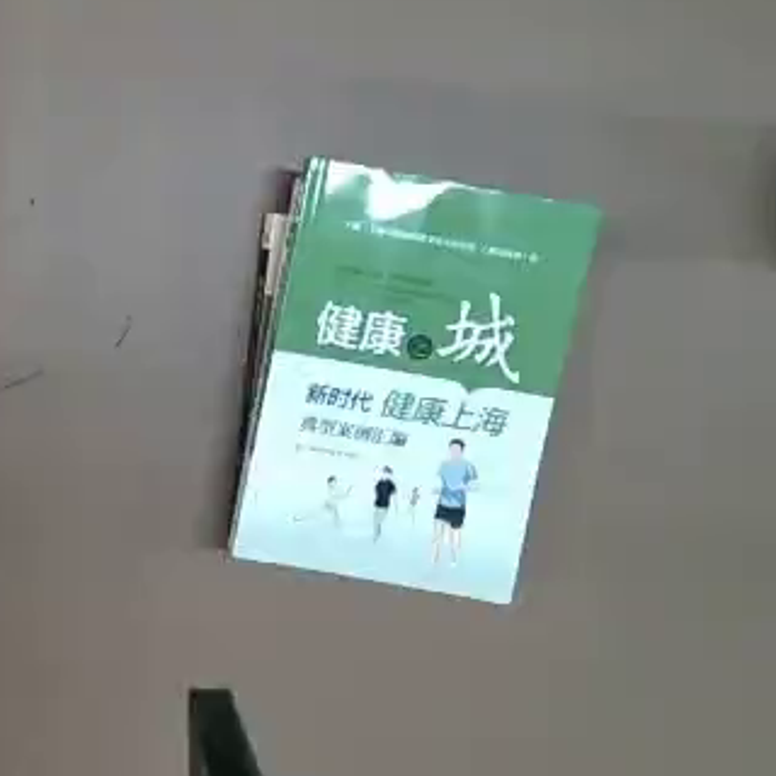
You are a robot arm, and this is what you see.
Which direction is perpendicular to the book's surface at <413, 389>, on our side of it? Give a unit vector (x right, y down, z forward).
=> x=0.30, y=0.13, z=-0.94
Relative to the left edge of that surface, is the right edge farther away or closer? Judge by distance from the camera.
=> farther away
